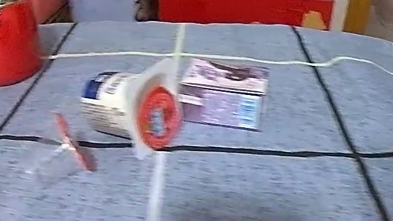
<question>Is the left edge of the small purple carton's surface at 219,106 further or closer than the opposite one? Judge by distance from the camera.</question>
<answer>Further</answer>
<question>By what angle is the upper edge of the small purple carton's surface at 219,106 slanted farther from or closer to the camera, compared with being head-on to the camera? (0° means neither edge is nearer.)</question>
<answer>Closer by 30°</answer>
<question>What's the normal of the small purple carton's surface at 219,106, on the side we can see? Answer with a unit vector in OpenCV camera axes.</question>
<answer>x=-0.25, y=0.49, z=-0.83</answer>
